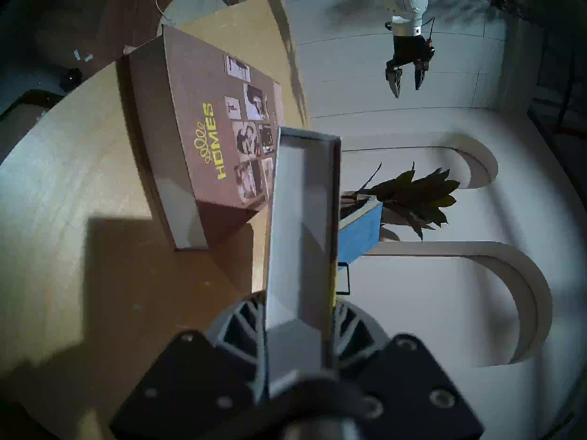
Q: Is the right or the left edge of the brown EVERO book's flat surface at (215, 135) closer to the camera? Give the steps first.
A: Normal (right, down, forward): (0.96, -0.02, -0.27)
Result: left
